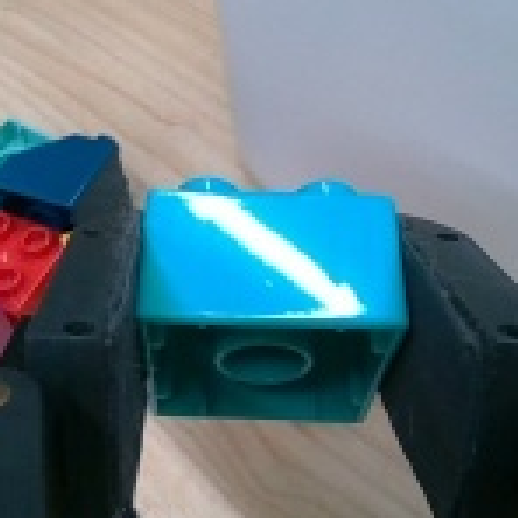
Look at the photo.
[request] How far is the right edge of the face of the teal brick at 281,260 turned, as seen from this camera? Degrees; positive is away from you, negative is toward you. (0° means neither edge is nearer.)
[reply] 1
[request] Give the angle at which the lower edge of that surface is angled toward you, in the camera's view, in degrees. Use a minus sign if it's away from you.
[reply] 30
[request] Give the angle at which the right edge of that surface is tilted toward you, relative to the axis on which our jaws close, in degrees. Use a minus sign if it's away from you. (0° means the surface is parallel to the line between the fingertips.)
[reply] 5
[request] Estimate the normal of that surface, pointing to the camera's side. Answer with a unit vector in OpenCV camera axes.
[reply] (-0.01, -0.51, -0.86)
